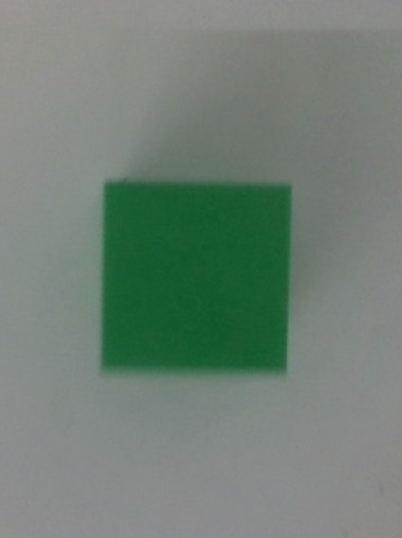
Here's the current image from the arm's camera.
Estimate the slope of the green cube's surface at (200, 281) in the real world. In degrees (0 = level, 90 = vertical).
1°

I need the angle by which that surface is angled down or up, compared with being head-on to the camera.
Up by 1°

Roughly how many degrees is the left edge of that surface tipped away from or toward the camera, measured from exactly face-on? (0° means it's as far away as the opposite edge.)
Toward by 6°

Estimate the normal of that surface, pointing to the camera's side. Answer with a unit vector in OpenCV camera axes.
(0.10, -0.02, -0.99)

